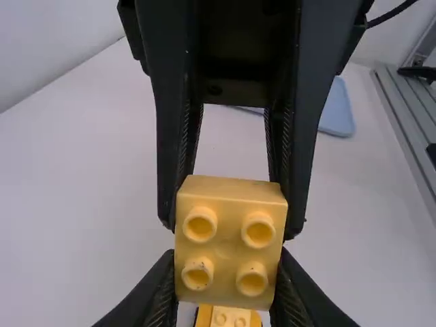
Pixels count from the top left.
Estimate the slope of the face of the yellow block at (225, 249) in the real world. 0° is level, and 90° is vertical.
60°

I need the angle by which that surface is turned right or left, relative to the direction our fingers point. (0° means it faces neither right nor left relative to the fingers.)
2° left

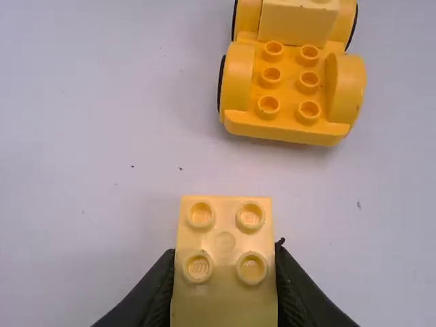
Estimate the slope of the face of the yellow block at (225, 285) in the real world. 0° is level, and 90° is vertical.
3°

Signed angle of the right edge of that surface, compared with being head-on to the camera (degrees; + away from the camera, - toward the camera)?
0

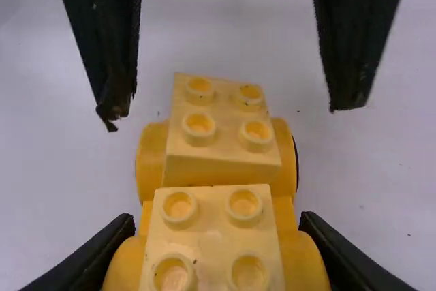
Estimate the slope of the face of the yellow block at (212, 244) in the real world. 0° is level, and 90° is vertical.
1°

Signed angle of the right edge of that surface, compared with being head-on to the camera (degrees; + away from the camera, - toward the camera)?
-5

